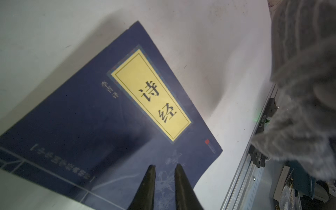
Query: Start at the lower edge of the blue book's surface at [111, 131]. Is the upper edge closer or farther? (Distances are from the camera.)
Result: closer
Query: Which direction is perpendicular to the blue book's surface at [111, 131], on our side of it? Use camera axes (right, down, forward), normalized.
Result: [0.42, 0.22, -0.88]
